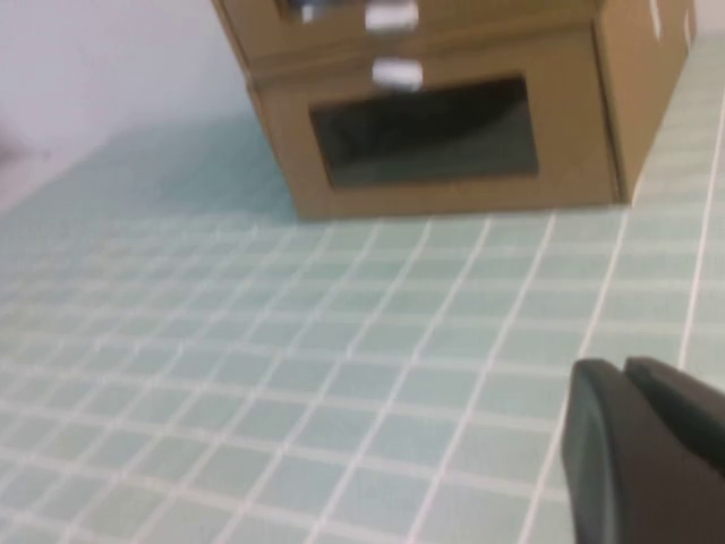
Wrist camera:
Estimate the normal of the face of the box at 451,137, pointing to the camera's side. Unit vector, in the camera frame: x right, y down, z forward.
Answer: [-0.46, 0.61, -0.64]
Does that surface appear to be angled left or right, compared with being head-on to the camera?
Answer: Left.
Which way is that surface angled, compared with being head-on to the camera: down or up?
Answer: Down.
